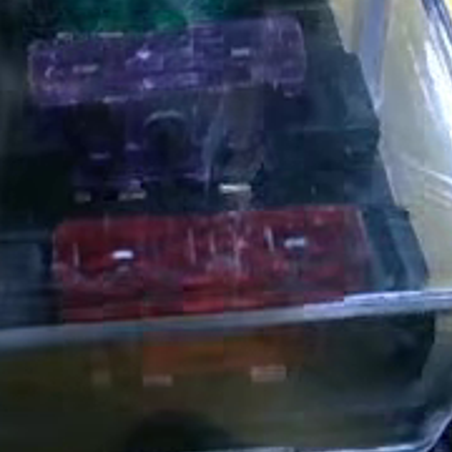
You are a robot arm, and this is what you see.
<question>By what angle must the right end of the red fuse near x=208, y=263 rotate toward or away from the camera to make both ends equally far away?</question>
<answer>turn it 5 degrees toward the camera</answer>
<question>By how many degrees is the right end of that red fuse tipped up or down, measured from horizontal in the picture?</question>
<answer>4 degrees up</answer>
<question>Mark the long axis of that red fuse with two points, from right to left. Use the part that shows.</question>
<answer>x=370, y=253 and x=53, y=273</answer>
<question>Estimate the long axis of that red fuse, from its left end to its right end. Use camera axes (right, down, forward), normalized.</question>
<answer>[0.99, -0.06, 0.10]</answer>
